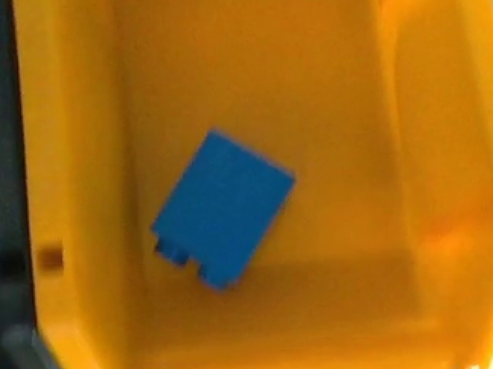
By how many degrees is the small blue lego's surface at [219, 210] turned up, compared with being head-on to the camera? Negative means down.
10

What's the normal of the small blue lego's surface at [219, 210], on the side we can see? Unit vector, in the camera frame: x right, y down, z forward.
x=-0.02, y=-0.22, z=-0.98

